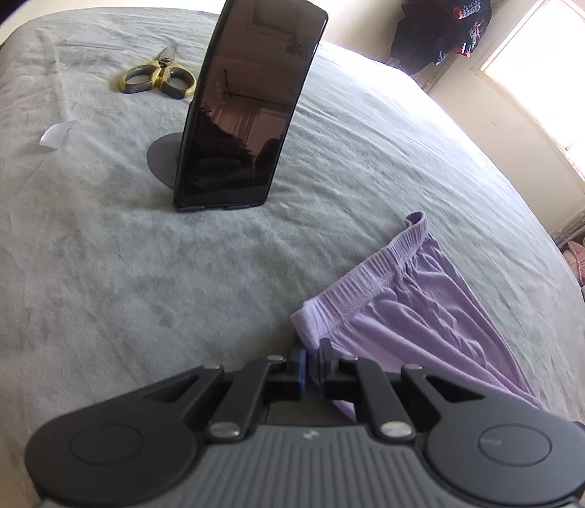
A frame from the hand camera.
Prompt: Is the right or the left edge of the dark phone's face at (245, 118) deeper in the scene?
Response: the right edge

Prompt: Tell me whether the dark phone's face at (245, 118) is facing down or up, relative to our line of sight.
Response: down

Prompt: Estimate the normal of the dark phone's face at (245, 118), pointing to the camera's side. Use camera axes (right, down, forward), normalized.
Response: (0.58, 0.54, -0.61)

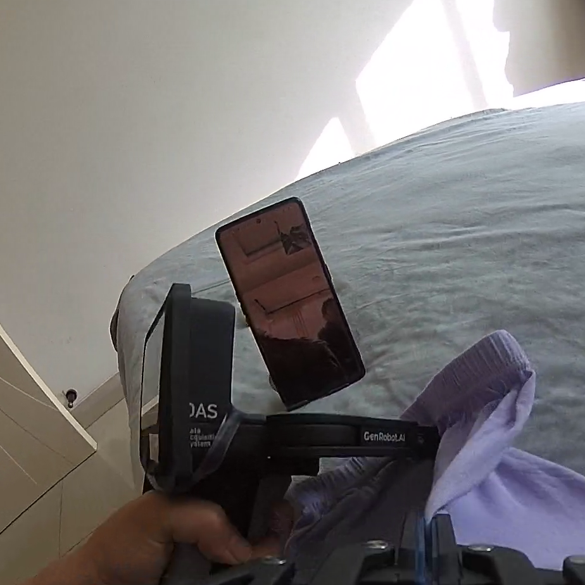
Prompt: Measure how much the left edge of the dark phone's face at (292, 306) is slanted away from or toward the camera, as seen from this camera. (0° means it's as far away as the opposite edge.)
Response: away from the camera by 1°

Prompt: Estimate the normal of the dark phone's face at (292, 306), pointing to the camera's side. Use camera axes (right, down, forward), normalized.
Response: (-0.03, 0.04, -1.00)

